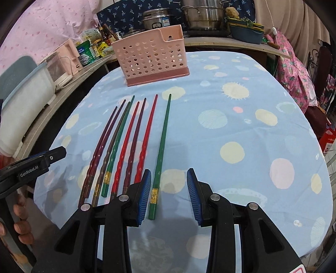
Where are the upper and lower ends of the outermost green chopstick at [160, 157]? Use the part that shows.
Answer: [170, 94] and [151, 220]
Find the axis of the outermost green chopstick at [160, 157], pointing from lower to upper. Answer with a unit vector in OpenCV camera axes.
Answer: [0.10, -0.78, 0.62]
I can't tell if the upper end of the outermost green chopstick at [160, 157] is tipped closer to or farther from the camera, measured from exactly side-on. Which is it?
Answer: farther
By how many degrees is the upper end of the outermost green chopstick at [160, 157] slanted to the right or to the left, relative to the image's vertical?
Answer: right by 9°
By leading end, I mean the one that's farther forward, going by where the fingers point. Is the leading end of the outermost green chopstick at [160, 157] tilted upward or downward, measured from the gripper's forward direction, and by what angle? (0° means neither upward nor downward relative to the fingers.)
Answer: up by 38°
